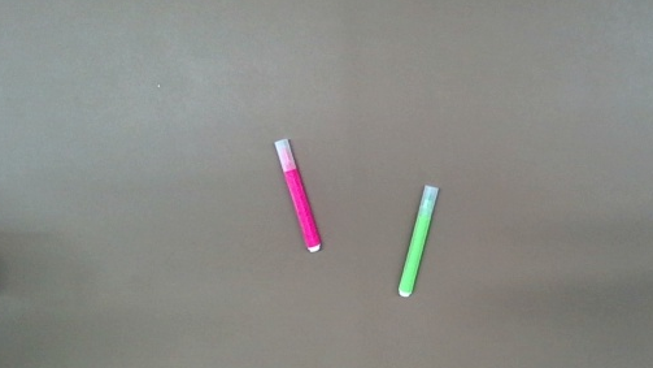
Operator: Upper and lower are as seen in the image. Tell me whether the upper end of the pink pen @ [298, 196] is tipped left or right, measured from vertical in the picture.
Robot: left
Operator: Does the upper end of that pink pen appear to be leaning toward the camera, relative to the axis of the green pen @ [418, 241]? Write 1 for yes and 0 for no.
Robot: 0
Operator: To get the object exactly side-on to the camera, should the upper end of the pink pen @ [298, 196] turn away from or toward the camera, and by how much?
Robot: turn it away from the camera by 3 degrees
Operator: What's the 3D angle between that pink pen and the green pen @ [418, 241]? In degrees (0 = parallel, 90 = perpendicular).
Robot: 30 degrees
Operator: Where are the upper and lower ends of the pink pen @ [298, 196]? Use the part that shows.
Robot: [280, 139] and [316, 251]
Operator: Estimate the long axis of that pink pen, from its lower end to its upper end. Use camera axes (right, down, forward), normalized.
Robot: x=-0.29, y=-0.96, z=-0.04
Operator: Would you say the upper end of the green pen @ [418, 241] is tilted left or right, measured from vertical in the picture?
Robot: right
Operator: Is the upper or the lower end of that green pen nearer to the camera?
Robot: the upper end
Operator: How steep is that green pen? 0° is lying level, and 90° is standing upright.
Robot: 1 degree
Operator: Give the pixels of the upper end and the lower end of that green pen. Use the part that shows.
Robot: [432, 186] and [404, 296]
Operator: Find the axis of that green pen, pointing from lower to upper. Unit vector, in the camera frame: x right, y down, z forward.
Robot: x=0.21, y=-0.96, z=-0.17
